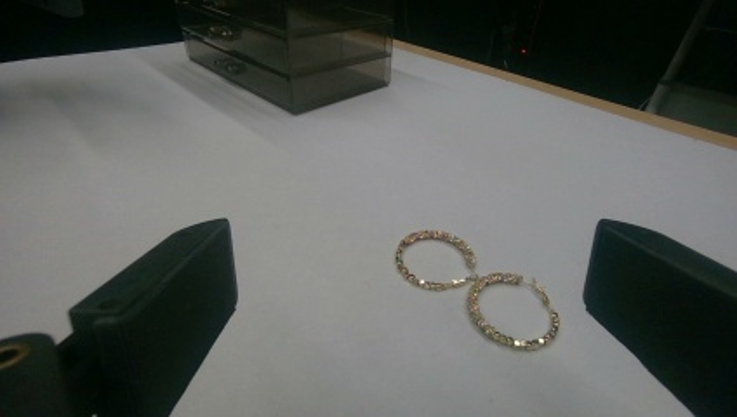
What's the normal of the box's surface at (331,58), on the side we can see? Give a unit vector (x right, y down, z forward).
(0.70, 0.43, -0.57)
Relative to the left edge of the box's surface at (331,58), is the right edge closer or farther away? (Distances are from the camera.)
farther away
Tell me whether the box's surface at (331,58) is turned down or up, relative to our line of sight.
down
